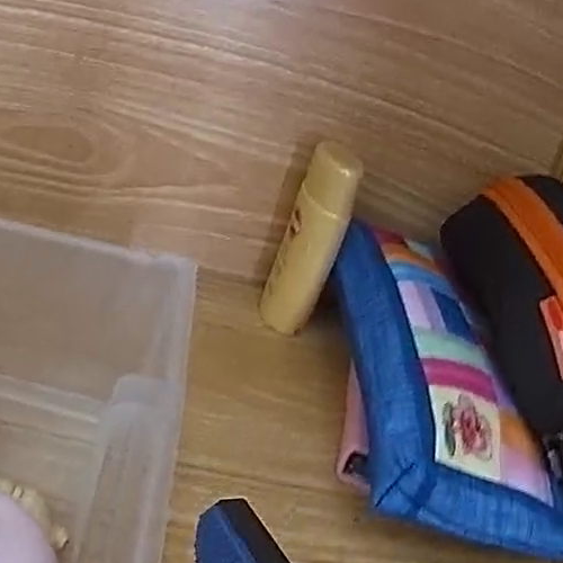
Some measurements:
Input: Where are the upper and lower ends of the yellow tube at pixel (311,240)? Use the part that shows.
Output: (342,147) and (275,331)
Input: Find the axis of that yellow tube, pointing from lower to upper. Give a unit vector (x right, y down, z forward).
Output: (0.32, -0.82, -0.47)
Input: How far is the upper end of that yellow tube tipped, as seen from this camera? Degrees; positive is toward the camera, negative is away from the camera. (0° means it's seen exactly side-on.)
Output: 24
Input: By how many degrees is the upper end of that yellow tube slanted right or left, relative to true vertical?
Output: 1° left
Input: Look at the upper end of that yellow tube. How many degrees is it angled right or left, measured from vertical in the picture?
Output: 20° right
